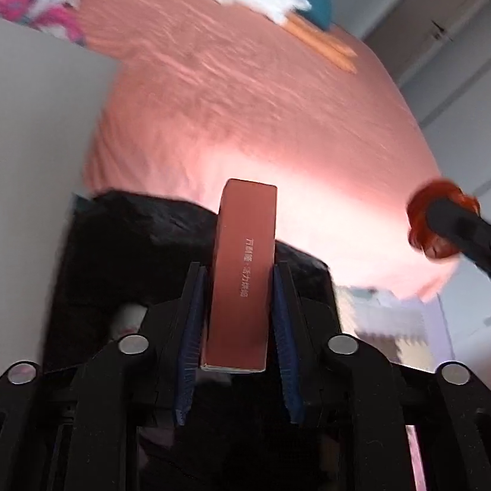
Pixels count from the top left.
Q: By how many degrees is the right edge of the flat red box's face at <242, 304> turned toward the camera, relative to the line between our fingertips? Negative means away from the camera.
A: -5
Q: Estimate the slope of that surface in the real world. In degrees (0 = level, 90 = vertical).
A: 33°
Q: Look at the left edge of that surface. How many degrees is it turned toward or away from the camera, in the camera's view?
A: 6° toward
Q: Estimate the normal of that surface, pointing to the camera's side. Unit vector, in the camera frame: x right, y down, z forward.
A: (0.12, -0.21, -0.97)
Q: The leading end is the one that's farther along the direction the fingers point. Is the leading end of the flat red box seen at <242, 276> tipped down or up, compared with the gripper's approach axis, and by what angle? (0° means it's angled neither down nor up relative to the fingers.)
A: 53° up
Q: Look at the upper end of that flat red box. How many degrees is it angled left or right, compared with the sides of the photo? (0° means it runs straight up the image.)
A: 5° right
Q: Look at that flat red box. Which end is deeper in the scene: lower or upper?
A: Upper
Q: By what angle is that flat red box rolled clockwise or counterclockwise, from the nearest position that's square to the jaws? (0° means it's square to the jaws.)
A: 6° clockwise
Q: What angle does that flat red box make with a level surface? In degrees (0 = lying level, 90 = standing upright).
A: 19°
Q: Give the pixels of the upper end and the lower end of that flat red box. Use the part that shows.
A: <250, 180> and <233, 372>
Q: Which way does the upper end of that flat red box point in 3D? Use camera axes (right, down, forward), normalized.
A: (0.08, -0.97, 0.23)
